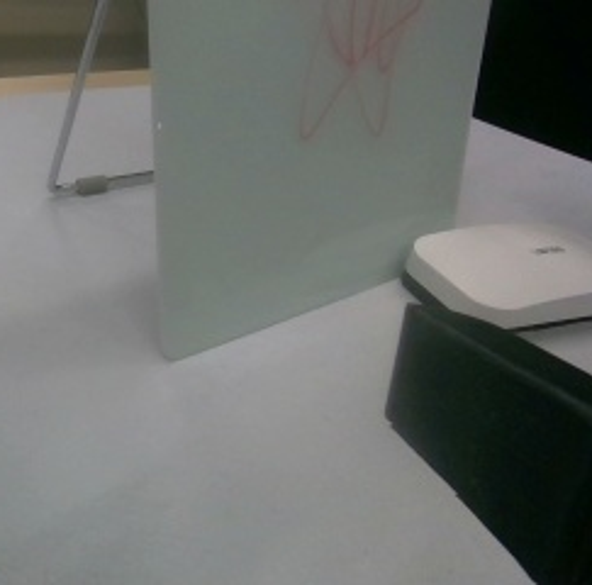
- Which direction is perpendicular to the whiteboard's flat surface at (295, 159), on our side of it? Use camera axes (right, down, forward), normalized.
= [0.76, 0.27, -0.59]
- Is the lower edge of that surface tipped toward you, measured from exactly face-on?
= No
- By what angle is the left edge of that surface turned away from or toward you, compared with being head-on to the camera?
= Toward me by 50 deg
